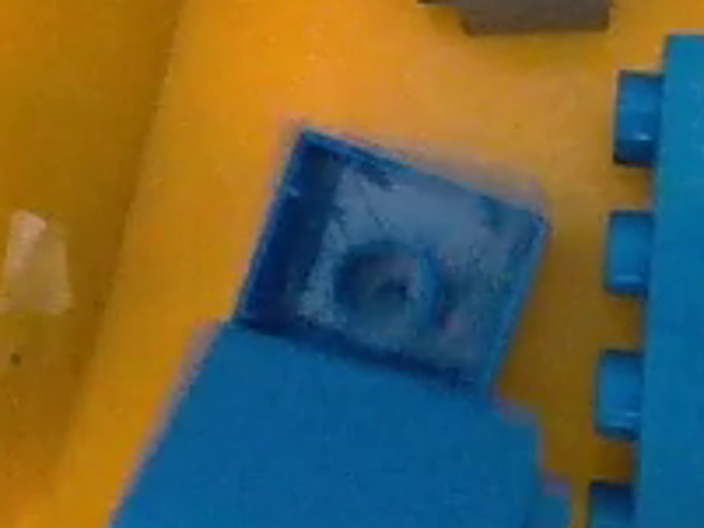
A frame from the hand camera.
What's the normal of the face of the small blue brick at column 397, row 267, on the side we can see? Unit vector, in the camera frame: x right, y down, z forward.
x=-0.19, y=-0.01, z=-0.98
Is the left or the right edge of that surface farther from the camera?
left
